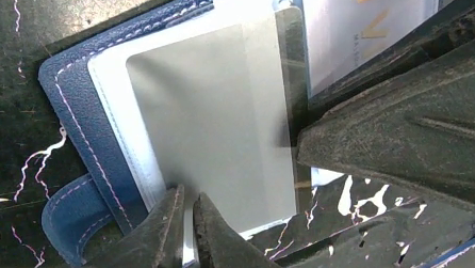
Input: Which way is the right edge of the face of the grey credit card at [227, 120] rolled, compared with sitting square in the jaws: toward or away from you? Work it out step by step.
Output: Normal (right, down, forward): (0.47, 0.39, -0.79)
Line between the fingertips: (1.00, 0.01, 0.10)
Result: away from me
